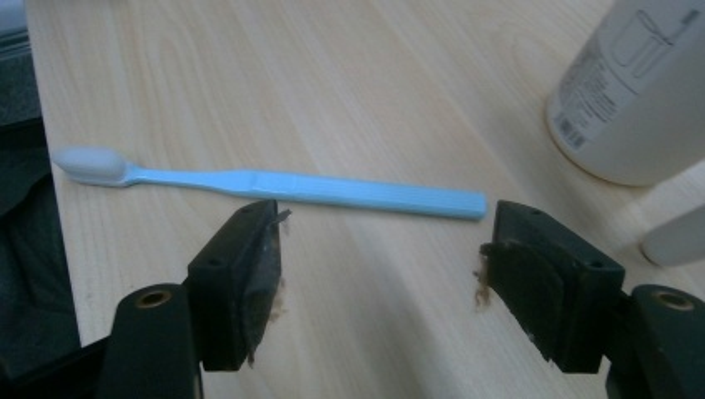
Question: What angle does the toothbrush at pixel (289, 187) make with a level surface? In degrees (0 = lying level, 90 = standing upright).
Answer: 1 degree.

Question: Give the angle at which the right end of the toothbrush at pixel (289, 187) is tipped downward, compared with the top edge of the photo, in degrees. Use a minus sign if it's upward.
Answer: 5

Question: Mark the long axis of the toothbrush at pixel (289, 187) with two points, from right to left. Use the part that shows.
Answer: (486, 206) and (51, 165)

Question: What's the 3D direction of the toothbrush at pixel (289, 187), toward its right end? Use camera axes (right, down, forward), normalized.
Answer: x=1.00, y=0.09, z=-0.01

